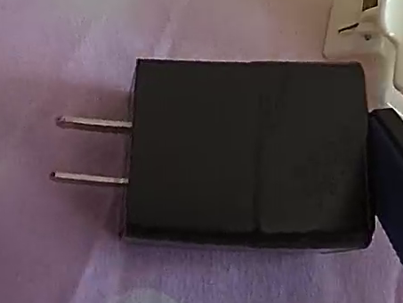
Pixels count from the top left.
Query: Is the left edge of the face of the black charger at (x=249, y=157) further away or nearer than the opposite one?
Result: Nearer.
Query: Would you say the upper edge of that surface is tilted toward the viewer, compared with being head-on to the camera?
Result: No.
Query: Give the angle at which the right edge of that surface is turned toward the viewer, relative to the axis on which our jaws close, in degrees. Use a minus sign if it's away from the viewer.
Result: 1
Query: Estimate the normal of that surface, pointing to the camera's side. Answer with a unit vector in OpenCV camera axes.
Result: (0.08, -0.23, -0.97)
